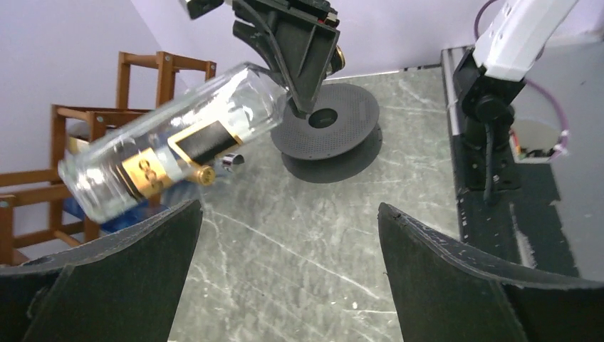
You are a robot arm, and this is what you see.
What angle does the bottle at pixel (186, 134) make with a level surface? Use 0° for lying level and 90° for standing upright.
2°.
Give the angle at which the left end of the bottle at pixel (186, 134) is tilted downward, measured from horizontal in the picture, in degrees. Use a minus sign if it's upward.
29
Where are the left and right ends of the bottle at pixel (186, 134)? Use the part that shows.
(72, 197) and (283, 81)
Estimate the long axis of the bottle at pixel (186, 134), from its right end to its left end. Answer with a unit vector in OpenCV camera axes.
[-0.87, 0.49, -0.04]
